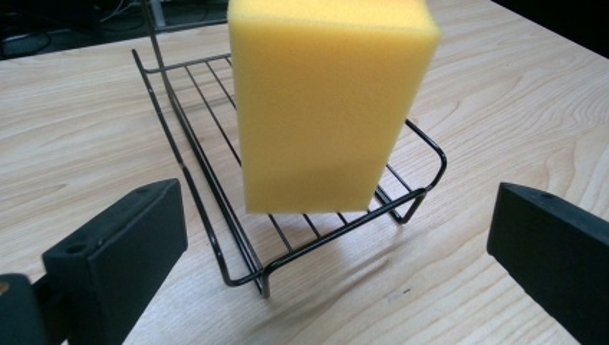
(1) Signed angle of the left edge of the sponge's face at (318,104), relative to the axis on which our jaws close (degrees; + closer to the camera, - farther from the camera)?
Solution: 5
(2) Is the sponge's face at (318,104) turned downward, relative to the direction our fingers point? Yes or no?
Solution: Yes
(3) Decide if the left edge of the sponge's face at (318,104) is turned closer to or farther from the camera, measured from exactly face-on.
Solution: Closer
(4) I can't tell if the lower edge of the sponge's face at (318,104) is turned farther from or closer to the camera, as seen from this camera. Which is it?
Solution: Farther
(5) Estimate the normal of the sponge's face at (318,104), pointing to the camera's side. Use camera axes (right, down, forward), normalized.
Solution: (0.09, 0.76, -0.65)
